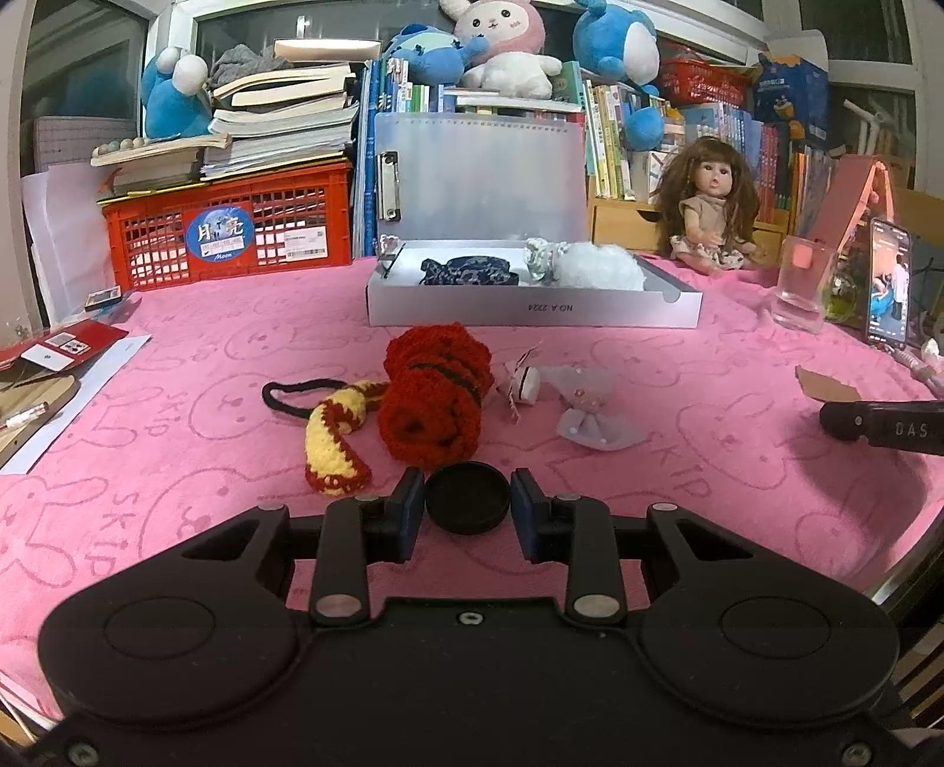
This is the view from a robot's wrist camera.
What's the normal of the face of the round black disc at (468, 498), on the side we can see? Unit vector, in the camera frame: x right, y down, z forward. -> x=0.05, y=-0.43, z=-0.90
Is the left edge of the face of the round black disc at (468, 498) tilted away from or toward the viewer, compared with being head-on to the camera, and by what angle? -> Toward by 3°
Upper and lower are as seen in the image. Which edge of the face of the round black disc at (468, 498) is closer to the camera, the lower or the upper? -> Lower
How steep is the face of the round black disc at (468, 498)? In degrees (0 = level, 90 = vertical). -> 35°
